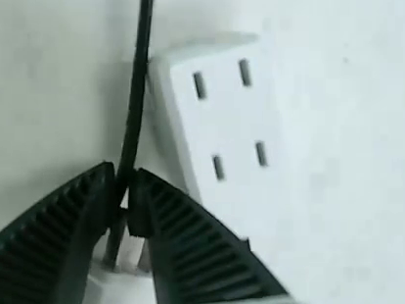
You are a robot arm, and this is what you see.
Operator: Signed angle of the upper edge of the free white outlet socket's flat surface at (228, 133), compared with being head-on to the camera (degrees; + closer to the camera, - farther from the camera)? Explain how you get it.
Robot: Normal (right, down, forward): (0.38, 0.18, -0.91)
Result: 9
